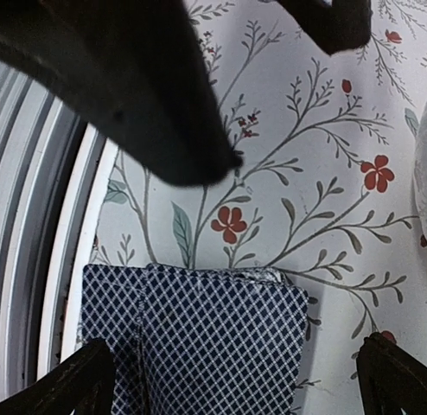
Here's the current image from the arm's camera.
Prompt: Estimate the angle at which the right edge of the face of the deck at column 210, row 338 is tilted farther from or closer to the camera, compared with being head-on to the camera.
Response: 5° closer to the camera

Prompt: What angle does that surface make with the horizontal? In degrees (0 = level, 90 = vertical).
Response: 3°

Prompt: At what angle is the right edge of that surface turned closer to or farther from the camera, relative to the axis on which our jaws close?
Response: 0°

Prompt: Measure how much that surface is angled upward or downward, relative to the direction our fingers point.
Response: 35° upward

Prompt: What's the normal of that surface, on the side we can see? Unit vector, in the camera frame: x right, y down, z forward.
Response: x=-0.07, y=-0.16, z=-0.98

